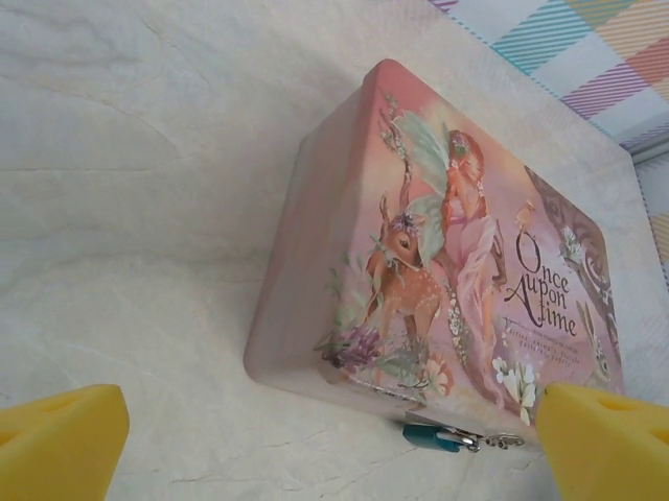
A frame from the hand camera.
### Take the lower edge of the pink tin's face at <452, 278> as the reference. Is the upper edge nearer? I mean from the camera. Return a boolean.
False

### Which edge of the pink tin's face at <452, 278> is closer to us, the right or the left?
Left.

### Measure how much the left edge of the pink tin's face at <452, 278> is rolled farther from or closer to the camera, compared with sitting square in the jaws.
35 deg closer.

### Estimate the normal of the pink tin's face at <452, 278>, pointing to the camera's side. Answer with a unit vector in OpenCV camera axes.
[0.58, -0.27, -0.77]

